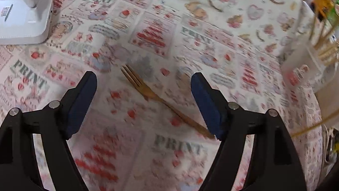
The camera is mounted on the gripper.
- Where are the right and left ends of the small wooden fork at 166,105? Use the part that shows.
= 214,137 and 120,68
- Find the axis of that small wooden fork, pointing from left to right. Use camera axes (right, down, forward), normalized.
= x=0.79, y=0.60, z=0.11
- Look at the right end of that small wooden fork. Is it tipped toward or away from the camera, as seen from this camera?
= away
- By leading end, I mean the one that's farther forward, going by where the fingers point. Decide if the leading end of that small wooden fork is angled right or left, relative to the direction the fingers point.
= left
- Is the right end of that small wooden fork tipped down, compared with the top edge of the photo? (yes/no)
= yes
